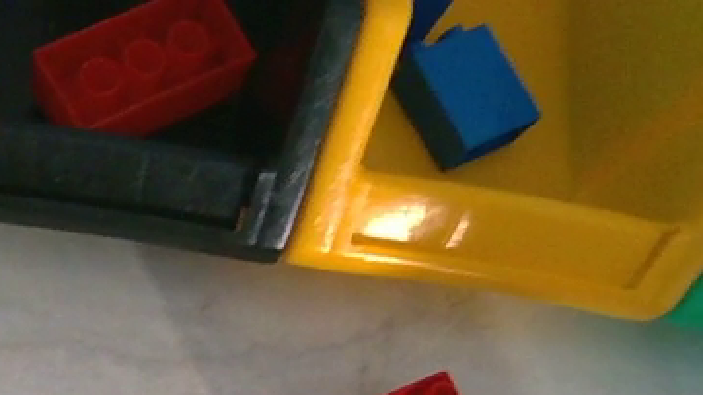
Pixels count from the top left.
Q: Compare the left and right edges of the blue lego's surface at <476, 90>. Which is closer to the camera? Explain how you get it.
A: Normal (right, down, forward): (0.39, -0.46, -0.79)
Result: Left
